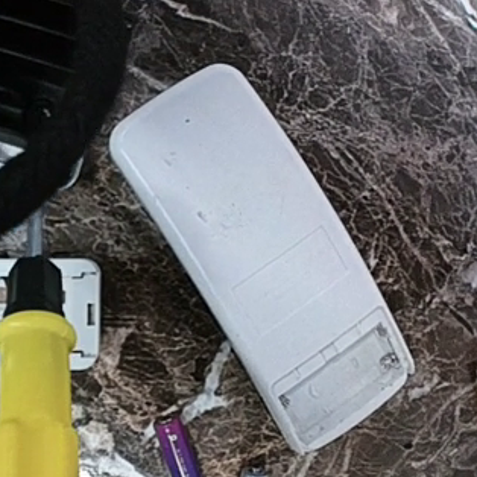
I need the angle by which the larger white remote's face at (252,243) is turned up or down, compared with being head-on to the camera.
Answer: Up by 3 degrees
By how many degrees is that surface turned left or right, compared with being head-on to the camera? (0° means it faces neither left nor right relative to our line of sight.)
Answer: Right by 15 degrees
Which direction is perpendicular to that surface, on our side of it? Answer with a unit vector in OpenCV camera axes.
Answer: [0.23, -0.06, -0.97]
